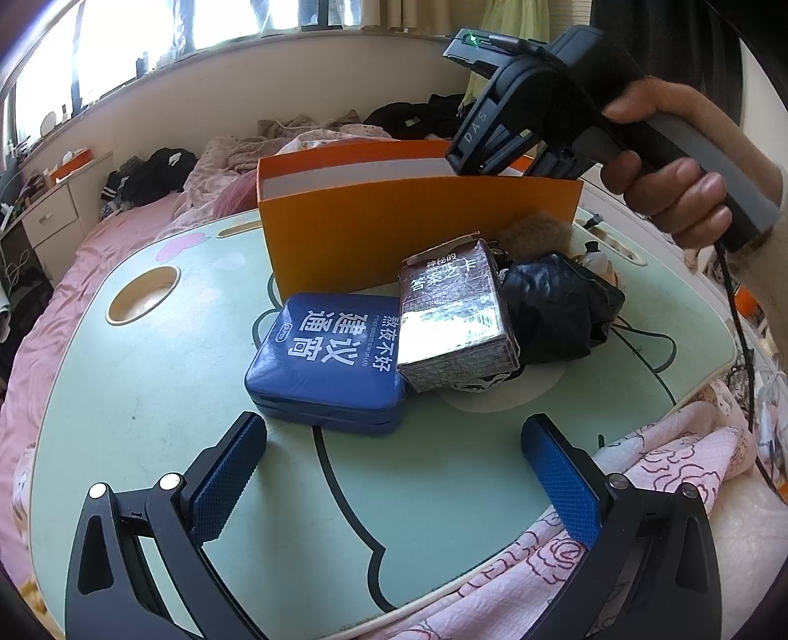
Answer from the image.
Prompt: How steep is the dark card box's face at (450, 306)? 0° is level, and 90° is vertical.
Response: 25°

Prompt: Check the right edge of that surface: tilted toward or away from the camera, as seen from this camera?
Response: toward

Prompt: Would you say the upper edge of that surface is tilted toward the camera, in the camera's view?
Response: no

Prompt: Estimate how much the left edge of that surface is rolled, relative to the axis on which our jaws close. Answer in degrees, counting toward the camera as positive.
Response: -25

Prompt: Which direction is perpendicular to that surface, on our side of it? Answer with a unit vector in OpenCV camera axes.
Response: (-0.41, -0.65, -0.64)

